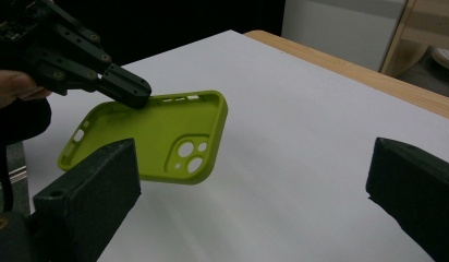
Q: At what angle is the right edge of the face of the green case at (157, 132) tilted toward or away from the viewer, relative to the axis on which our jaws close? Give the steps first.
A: Normal (right, down, forward): x=-0.37, y=-0.52, z=-0.77
Line between the fingertips: x=1.00, y=0.01, z=-0.02
Result: Toward the viewer by 21 degrees
